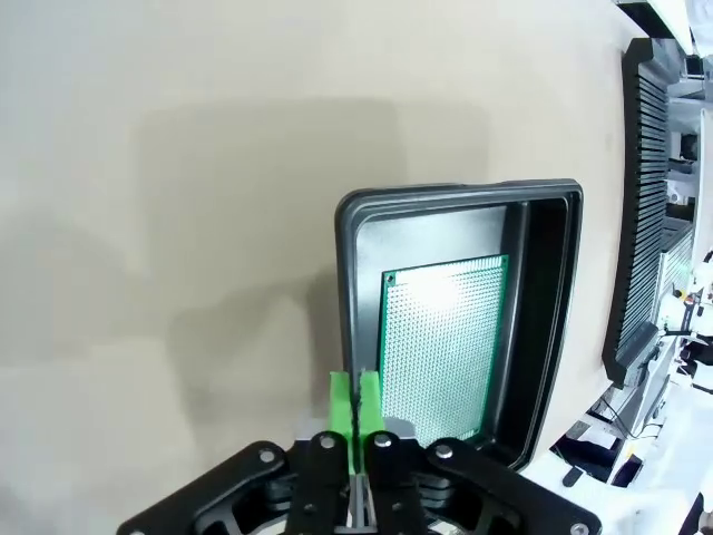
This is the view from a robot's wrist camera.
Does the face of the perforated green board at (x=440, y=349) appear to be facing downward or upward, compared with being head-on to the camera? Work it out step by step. Normal (right, down, forward): x=0.39, y=0.31, z=-0.87
Result: Downward
